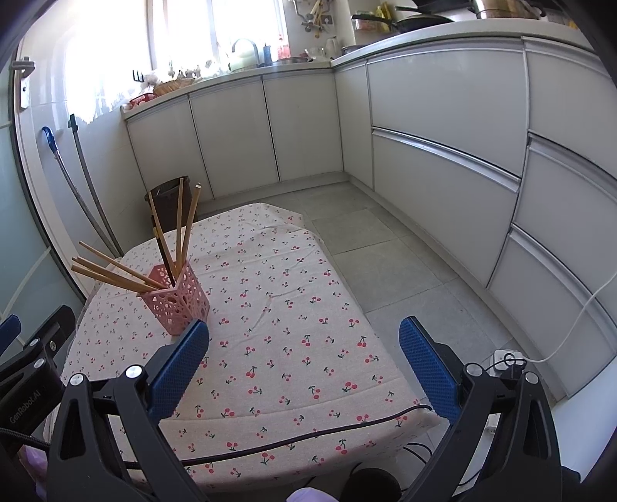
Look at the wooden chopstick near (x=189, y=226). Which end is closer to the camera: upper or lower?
upper
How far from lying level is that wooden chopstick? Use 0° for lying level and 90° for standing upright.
58°
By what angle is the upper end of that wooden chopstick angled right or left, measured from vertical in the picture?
11° right
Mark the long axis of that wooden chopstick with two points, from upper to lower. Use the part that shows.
(x=198, y=184) and (x=181, y=270)
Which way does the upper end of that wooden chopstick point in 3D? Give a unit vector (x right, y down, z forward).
(0.42, -0.79, -0.45)
